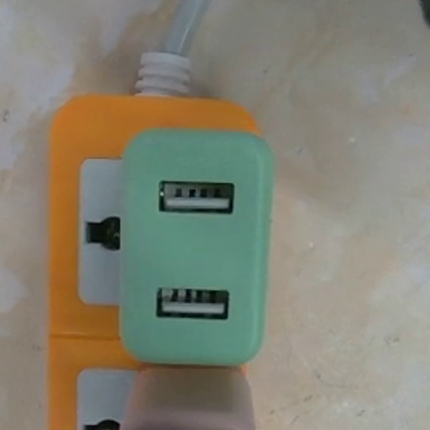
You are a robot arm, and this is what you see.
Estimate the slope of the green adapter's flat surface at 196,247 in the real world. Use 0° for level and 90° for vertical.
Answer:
0°.
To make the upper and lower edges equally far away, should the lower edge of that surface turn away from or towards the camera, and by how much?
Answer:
Turn it 4° towards the camera.
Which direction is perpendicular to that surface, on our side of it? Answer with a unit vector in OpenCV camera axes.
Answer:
[0.02, 0.02, -1.00]
